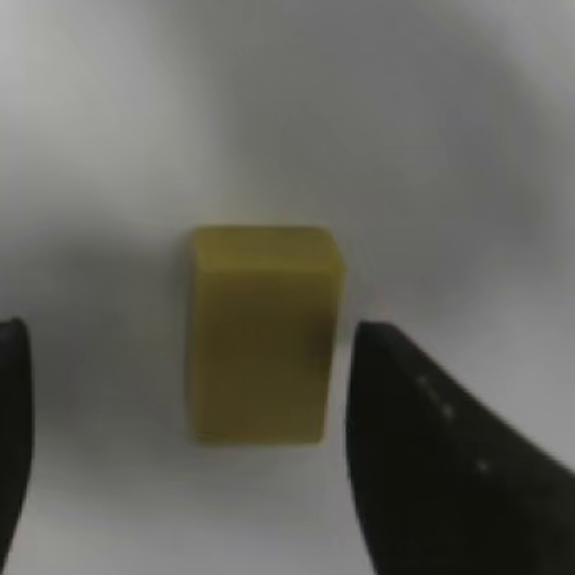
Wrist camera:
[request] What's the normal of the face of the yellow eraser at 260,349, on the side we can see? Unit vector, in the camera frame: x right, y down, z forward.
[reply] [0.17, 0.45, -0.87]
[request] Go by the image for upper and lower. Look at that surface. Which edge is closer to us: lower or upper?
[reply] Upper.
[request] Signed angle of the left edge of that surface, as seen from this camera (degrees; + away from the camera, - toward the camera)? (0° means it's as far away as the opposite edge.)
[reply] -10
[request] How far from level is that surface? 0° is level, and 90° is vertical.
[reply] 4°.
